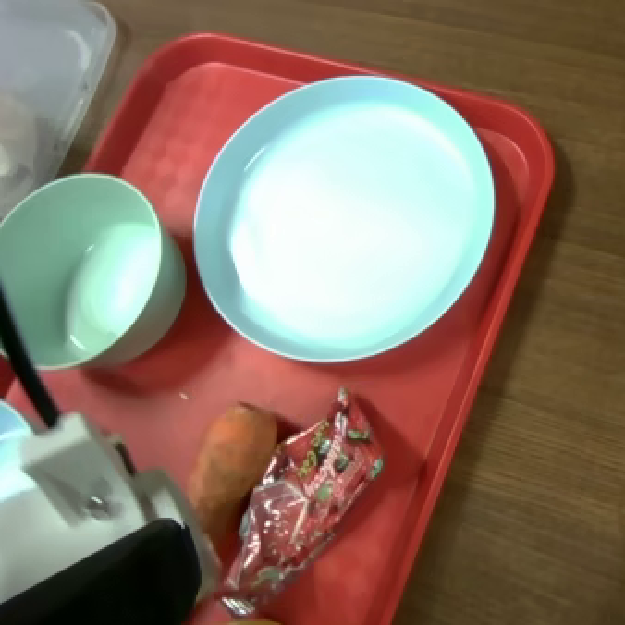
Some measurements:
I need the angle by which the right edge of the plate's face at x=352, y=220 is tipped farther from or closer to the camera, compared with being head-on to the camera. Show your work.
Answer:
Normal (right, down, forward): (-0.36, -0.27, -0.90)
Result: 19 degrees closer
